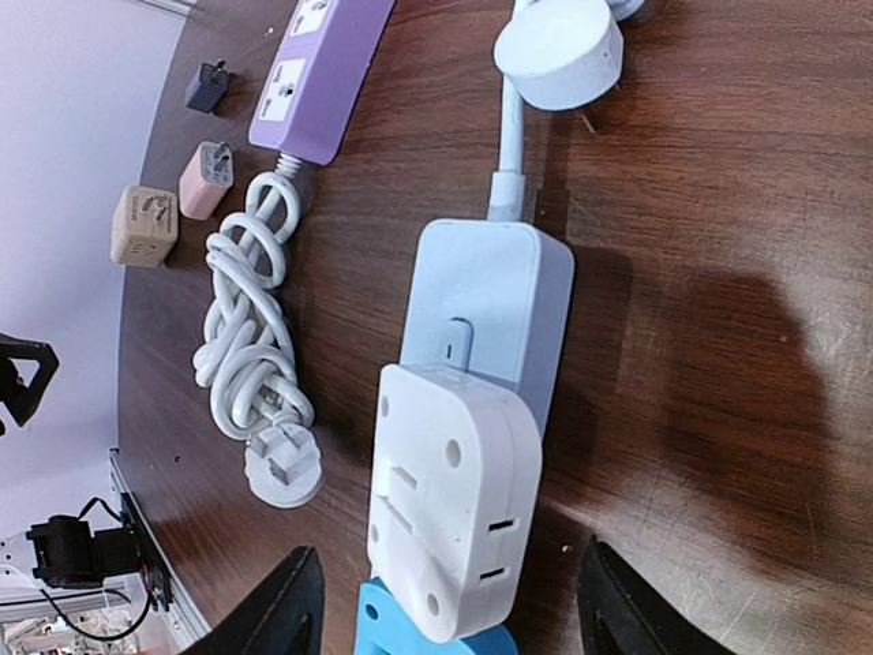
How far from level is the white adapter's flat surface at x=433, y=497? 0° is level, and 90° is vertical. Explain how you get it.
Normal (right, down, forward): x=-0.85, y=-0.07, z=-0.52
Up: x=-0.64, y=-0.04, z=-0.76
Result: 18 degrees.
